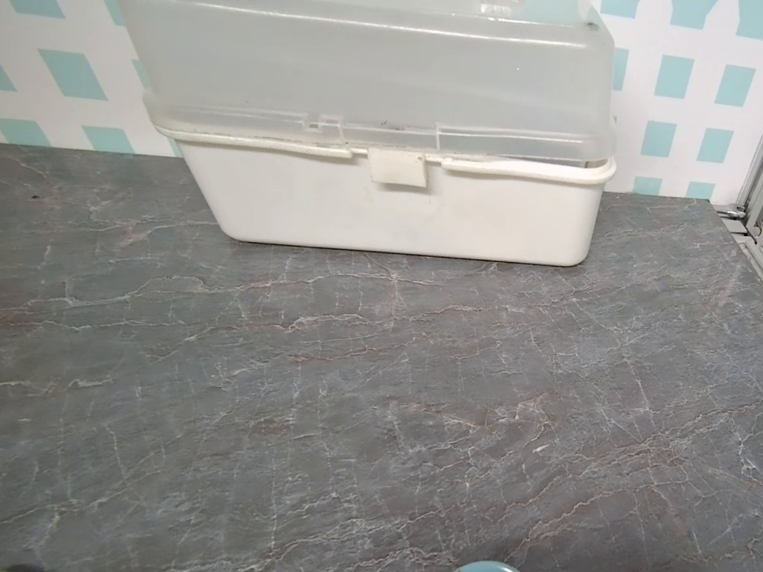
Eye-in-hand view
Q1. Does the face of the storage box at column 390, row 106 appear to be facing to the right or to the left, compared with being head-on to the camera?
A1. Left.

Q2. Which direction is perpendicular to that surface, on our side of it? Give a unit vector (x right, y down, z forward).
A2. (-0.26, 0.43, -0.87)

